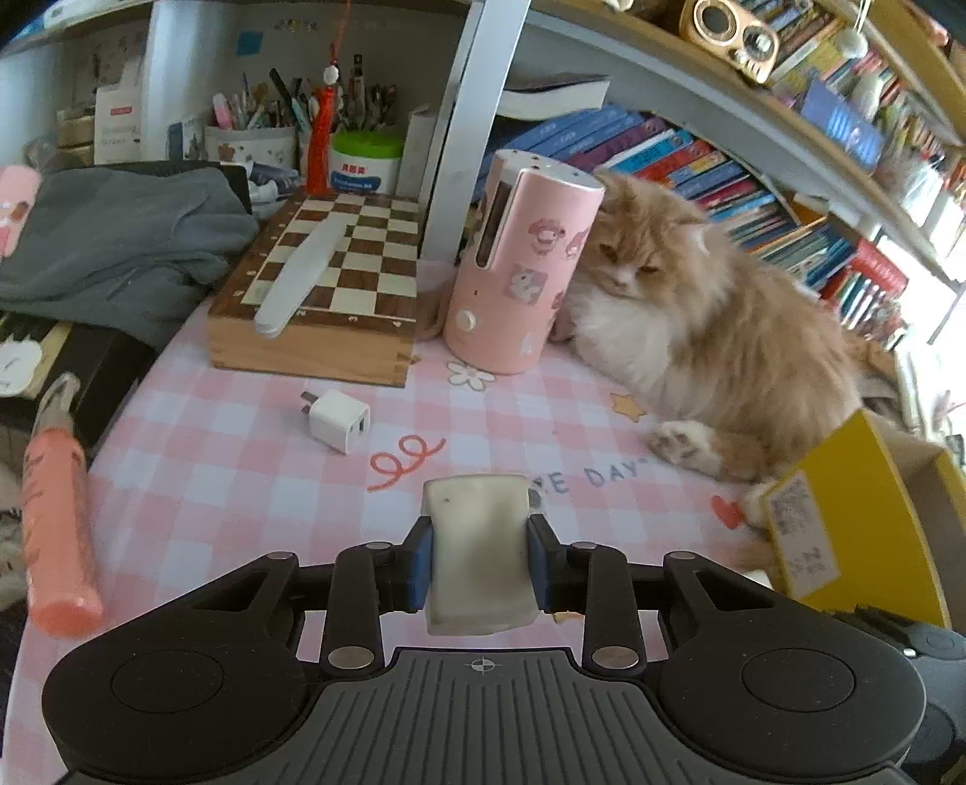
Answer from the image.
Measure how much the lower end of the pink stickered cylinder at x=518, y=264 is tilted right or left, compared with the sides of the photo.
21° left
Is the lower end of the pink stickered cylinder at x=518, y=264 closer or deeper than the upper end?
deeper
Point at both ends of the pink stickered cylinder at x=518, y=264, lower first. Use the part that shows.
x=479, y=369 and x=559, y=161
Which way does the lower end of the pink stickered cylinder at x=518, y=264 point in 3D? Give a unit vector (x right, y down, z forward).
x=-0.29, y=0.73, z=0.63
